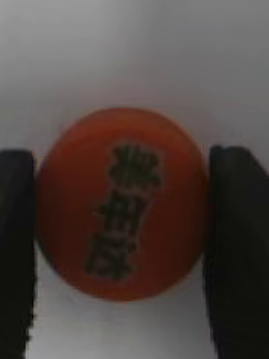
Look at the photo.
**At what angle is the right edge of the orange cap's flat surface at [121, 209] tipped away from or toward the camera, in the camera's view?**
Toward the camera by 2 degrees.

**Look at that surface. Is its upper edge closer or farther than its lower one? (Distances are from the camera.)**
Closer.

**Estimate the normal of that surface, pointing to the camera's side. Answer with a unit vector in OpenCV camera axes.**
(-0.01, 0.29, -0.96)

